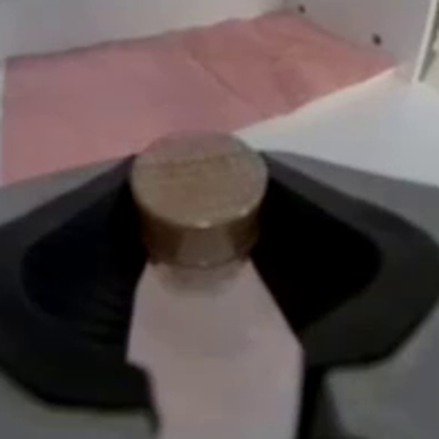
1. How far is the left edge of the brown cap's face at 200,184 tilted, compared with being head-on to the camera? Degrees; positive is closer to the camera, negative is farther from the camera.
6
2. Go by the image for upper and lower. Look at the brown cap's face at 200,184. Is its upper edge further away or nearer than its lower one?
further away
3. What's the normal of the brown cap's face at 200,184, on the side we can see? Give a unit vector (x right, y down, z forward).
x=0.12, y=-0.48, z=-0.87
